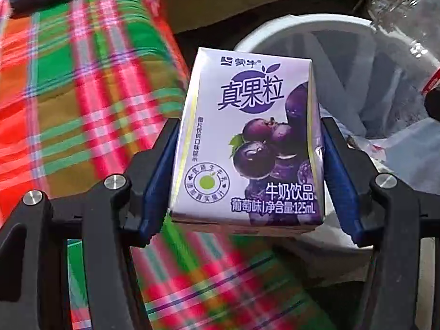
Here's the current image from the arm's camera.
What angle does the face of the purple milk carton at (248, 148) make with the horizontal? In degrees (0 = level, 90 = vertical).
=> 7°
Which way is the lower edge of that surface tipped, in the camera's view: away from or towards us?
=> Towards
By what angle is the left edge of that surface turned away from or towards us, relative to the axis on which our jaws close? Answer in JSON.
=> {"direction": "towards", "degrees": 5}
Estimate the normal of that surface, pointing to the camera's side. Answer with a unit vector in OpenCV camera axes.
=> [0.00, -0.31, -0.95]
